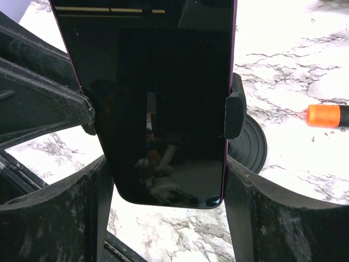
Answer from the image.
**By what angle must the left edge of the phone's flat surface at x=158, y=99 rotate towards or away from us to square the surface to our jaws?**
Turn it 8° towards us.

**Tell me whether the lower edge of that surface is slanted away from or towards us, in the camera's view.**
Away.

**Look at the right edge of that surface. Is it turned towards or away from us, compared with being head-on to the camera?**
Towards.

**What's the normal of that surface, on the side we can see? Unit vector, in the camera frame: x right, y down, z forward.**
x=-0.14, y=0.58, z=-0.80

